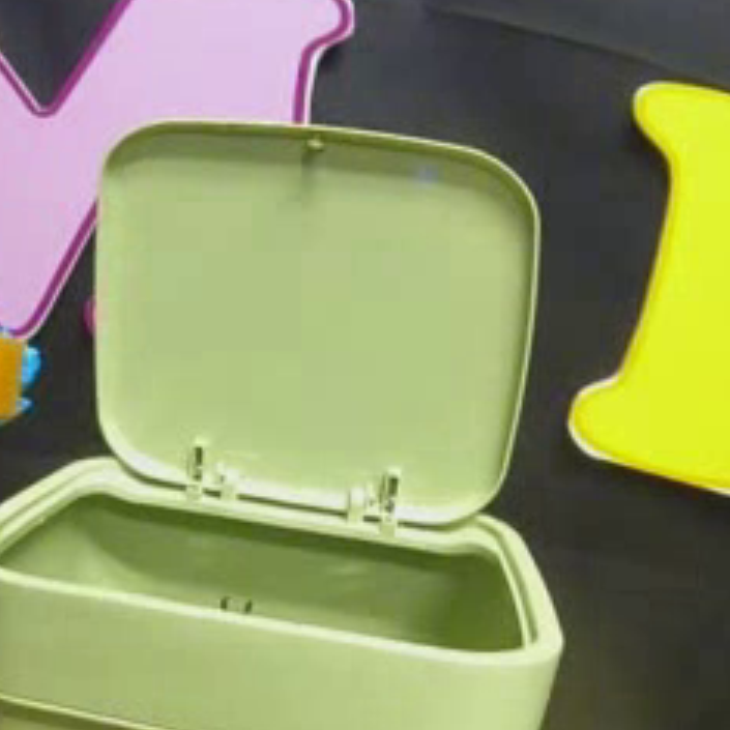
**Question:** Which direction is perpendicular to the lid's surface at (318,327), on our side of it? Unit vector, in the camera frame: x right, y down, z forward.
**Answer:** [-0.03, 0.11, -0.99]

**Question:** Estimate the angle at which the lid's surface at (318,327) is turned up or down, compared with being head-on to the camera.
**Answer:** Down by 4°

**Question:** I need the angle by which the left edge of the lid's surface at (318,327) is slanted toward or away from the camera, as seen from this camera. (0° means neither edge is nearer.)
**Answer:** Away from the camera by 4°

